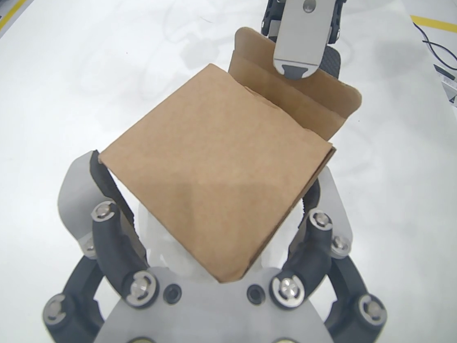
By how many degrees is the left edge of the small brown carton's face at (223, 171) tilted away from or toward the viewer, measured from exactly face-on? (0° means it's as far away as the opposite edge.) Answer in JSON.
{"direction": "toward", "degrees": 4}
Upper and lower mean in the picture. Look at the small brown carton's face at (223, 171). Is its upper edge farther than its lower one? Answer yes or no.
Yes
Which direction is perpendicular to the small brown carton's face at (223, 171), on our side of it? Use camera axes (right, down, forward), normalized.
(0.09, -0.35, -0.93)
